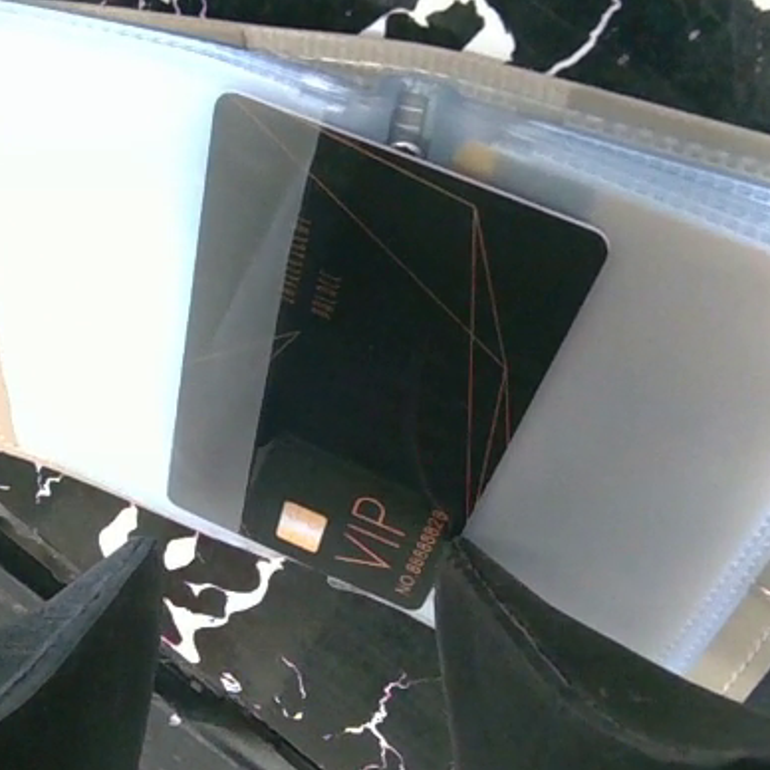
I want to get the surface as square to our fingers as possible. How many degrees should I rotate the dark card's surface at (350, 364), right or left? Turn it 26° right.
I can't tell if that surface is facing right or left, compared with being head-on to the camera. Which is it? Left.
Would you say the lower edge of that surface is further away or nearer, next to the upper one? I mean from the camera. Further away.
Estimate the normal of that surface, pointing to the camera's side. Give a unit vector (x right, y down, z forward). x=-0.35, y=0.53, z=-0.77
